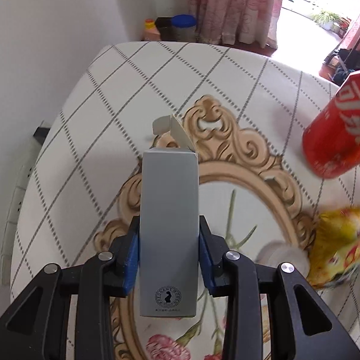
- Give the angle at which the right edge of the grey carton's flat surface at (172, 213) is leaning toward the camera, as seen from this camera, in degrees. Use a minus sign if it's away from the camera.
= -7
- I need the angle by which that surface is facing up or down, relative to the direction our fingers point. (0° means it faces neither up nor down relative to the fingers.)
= up by 30°
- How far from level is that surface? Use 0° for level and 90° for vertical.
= 11°
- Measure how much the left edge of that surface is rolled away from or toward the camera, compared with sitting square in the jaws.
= toward the camera by 4°
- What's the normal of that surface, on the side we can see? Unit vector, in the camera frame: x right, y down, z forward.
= (0.15, -0.22, -0.96)
